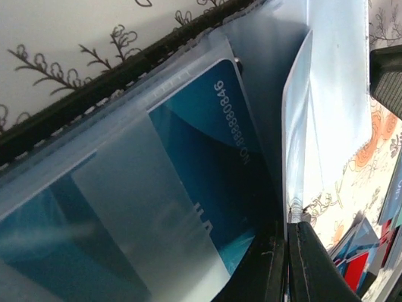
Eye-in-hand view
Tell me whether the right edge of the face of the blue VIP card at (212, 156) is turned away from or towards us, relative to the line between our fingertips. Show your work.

Normal (right, down, forward): (0.61, 0.32, -0.73)
Line between the fingertips: (0.97, 0.00, -0.26)
Result: Away.

